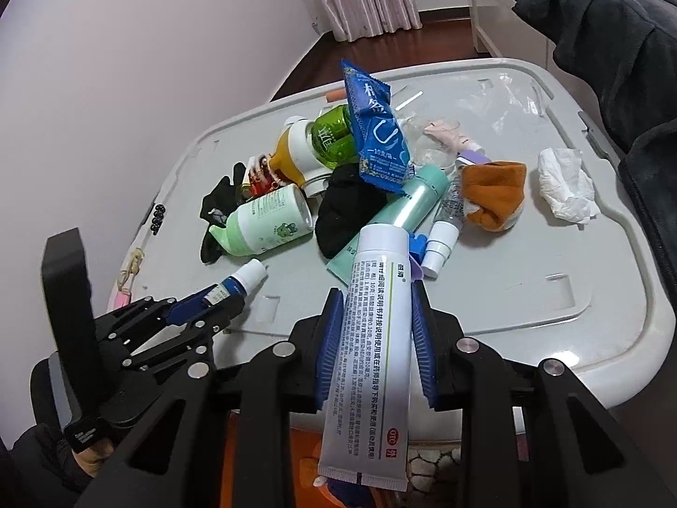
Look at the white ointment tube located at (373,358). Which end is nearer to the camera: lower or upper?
The lower end

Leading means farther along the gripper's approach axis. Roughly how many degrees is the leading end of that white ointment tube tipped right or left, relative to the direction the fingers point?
Right by 5 degrees

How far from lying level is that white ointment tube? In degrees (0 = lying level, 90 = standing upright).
5 degrees

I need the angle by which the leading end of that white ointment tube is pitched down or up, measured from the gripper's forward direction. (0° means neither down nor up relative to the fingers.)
Up by 35 degrees

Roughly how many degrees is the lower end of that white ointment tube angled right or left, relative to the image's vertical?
Left by 5 degrees

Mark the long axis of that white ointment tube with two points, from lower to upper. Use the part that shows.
(362,488) and (384,224)

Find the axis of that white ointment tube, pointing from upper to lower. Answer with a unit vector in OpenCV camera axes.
[-0.15, 0.82, -0.55]

